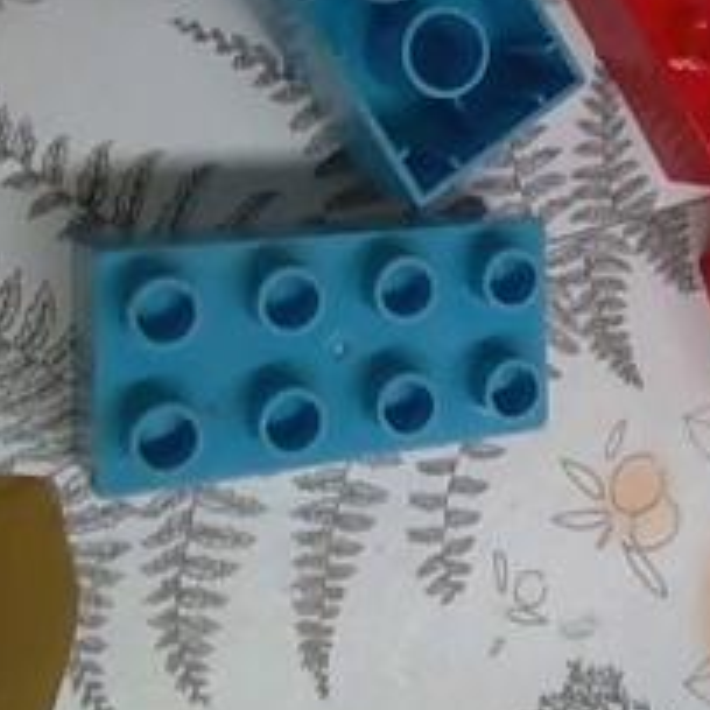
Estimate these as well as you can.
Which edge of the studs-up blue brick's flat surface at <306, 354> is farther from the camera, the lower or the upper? the lower edge
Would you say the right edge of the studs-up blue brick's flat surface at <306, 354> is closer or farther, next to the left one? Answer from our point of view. farther
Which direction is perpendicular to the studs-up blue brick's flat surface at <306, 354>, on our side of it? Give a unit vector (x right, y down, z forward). (0.31, 0.16, -0.94)
